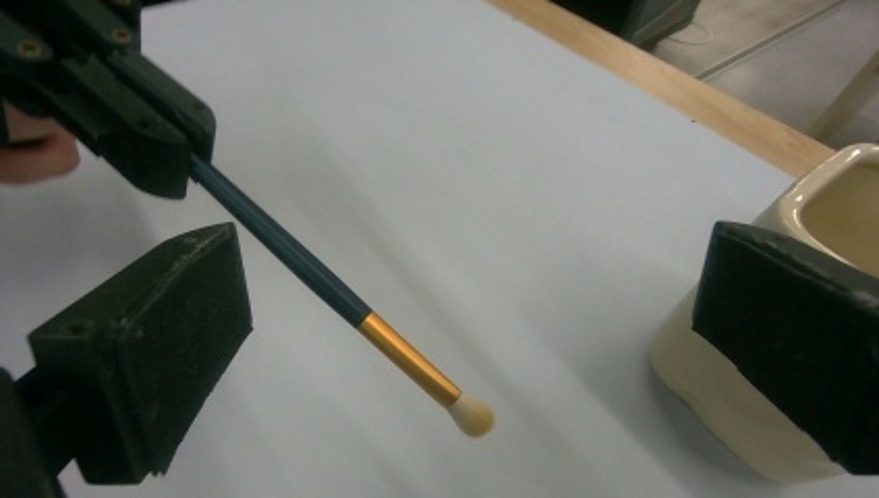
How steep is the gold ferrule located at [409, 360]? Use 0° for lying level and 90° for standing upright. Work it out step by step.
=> Ends: left [365, 319]; right [455, 401]
Axis, right to left (right, down, forward): (-0.74, -0.68, -0.02)
Up: (0.05, -0.62, -0.79)
Result: 23°.
